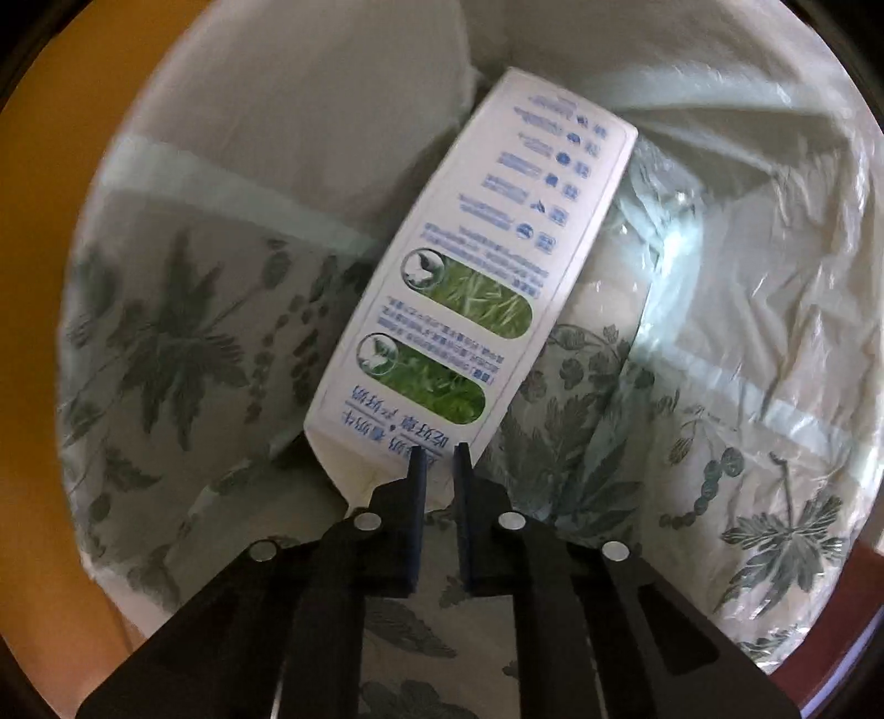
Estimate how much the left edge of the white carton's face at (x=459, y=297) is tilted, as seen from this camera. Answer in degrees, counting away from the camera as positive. 2
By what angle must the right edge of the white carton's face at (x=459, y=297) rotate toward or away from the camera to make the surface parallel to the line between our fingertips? turn it 6 deg away from the camera
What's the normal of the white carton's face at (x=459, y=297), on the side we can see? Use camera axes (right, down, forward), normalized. x=-0.08, y=0.08, z=-0.99
